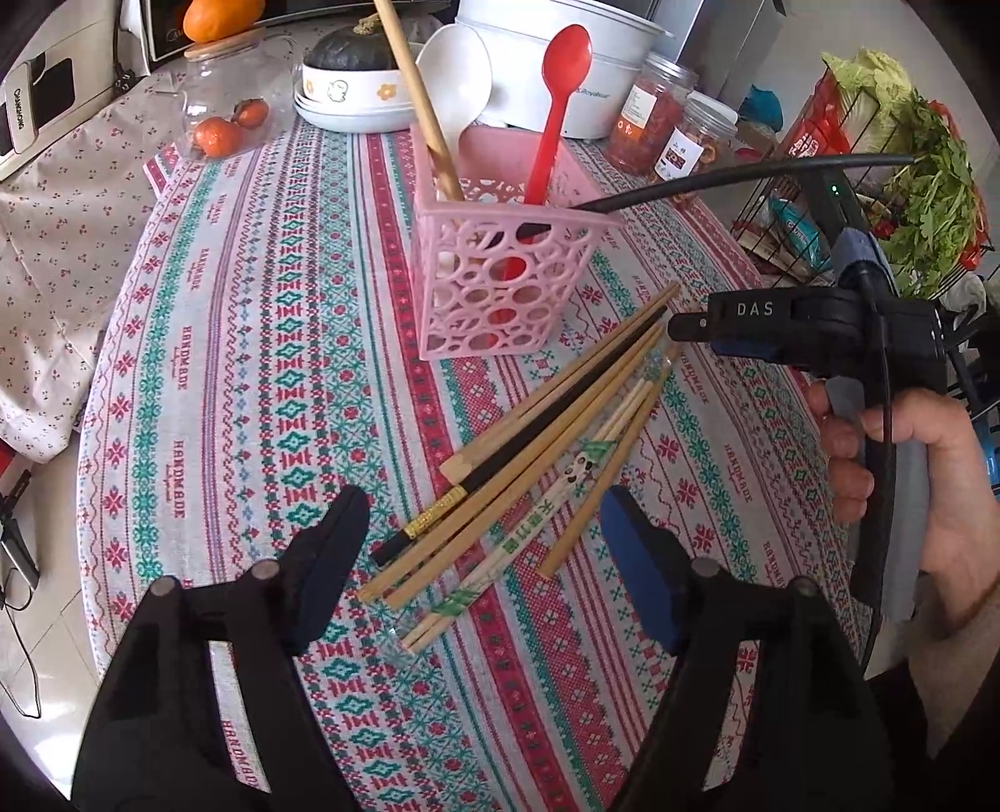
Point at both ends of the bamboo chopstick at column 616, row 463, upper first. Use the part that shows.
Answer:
column 678, row 344 and column 542, row 575
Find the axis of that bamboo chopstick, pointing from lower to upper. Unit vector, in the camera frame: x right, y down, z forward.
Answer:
(0.59, -0.66, 0.46)
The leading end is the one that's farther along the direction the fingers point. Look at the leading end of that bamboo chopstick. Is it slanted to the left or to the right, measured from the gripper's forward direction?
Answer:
right
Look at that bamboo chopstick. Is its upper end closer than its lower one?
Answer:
nope
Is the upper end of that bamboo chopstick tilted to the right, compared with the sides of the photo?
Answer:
yep
